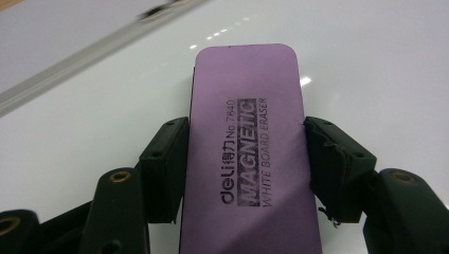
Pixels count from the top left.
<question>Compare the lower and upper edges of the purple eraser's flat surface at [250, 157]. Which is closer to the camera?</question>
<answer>the lower edge</answer>
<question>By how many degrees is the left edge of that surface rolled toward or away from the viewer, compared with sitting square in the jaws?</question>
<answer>away from the viewer by 3 degrees</answer>
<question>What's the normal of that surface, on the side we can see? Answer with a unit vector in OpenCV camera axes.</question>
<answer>[-0.05, -0.37, -0.93]</answer>
